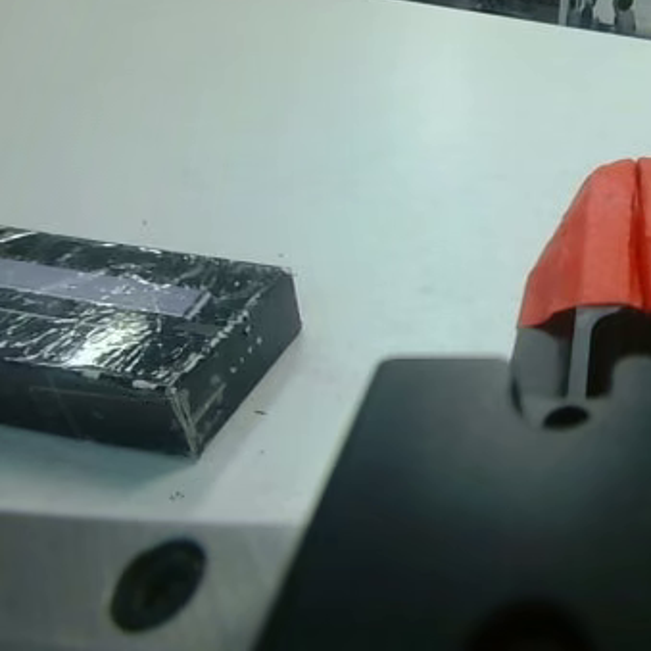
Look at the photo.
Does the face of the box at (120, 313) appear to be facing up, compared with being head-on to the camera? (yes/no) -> Yes
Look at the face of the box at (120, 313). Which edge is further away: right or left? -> Left
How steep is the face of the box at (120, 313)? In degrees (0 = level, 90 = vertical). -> 1°
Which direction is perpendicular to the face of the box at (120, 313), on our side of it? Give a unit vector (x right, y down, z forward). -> x=-0.16, y=-0.76, z=-0.63
